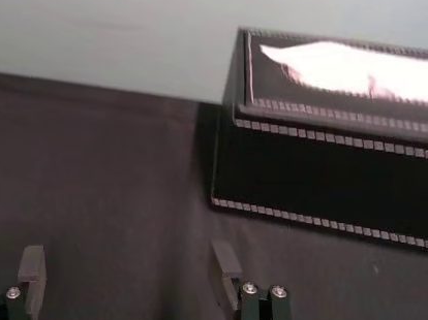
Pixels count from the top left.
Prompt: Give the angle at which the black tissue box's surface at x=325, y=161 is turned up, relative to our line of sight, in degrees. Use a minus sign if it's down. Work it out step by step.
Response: Normal (right, down, forward): [-0.05, 0.65, -0.76]
Result: -41

